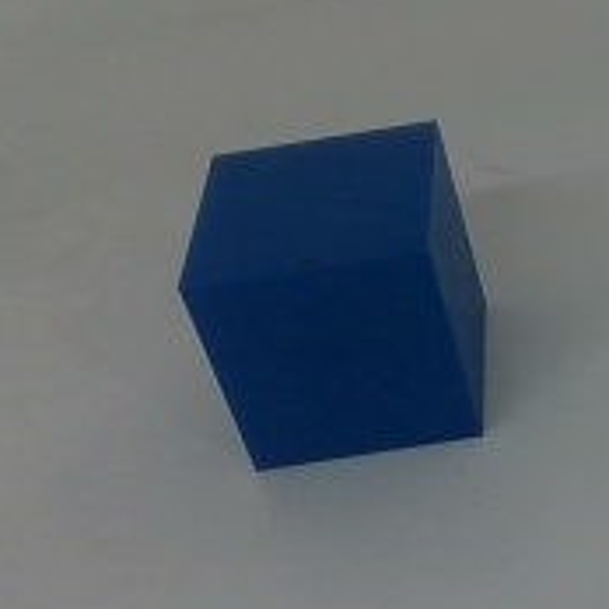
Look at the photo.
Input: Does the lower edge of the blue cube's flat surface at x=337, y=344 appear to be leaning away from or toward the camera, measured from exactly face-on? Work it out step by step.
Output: Normal (right, down, forward): x=-0.04, y=0.65, z=-0.76
Result: away
